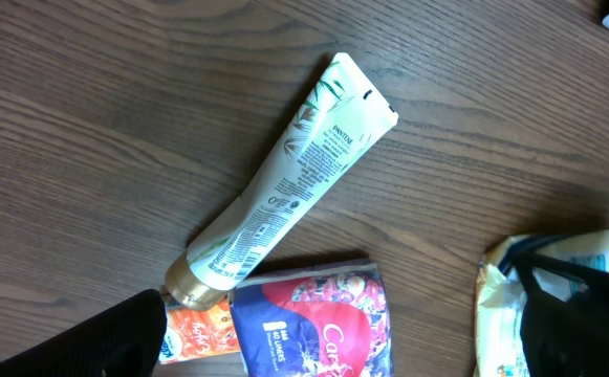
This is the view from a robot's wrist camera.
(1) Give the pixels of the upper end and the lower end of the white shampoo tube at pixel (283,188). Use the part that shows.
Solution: (374,79) and (185,305)
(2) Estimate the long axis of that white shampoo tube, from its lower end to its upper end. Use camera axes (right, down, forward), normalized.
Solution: (0.64, -0.76, -0.15)
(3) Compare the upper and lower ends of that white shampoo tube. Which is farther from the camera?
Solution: lower
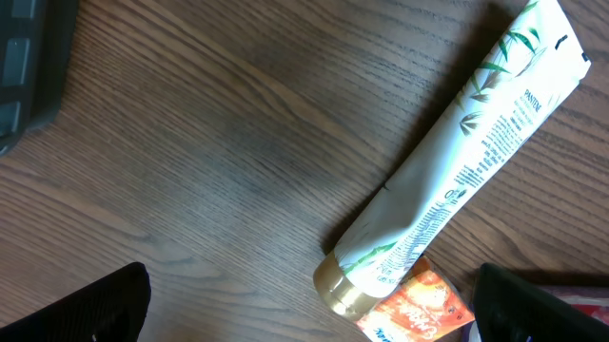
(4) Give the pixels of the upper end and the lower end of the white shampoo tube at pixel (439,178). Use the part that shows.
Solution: (583,11) and (330,305)
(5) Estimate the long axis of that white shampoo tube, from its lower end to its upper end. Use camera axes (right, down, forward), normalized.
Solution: (0.55, -0.79, -0.28)
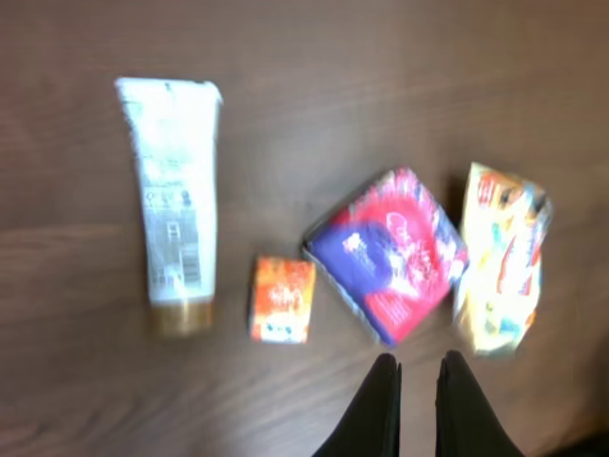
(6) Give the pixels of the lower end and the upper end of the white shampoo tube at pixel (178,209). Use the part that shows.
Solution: (183,335) and (173,79)
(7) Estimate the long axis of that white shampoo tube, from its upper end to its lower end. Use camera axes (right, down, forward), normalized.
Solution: (0.01, 1.00, 0.10)
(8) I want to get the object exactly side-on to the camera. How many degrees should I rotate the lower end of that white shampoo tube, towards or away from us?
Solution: turn it towards us by 3°
